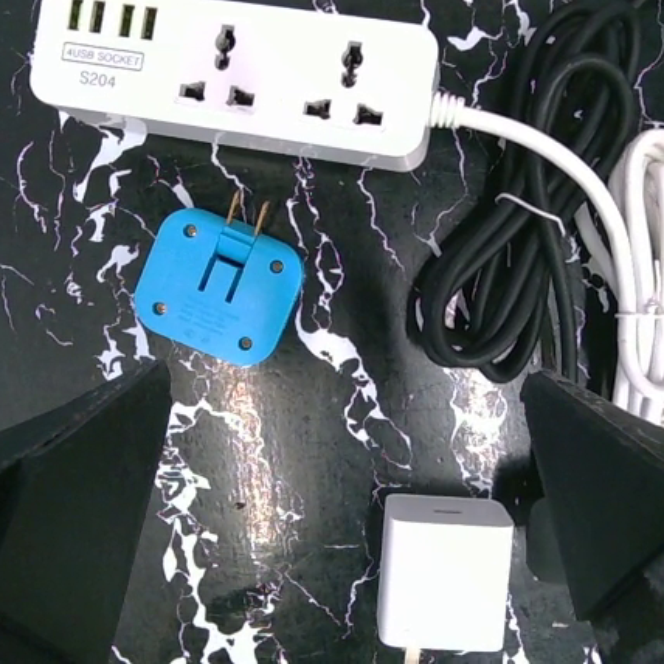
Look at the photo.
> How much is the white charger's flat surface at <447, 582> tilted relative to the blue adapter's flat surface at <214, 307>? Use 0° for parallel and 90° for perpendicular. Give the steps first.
Normal (right, down, forward): x=-0.06, y=0.10, z=-0.99
Other normal: x=-0.01, y=0.11, z=-0.99
Result: 2°
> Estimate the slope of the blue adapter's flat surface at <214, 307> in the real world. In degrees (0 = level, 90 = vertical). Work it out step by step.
Normal (right, down, forward): x=-0.01, y=0.11, z=-0.99
Up: x=-0.02, y=0.12, z=-0.99
Result: 1°
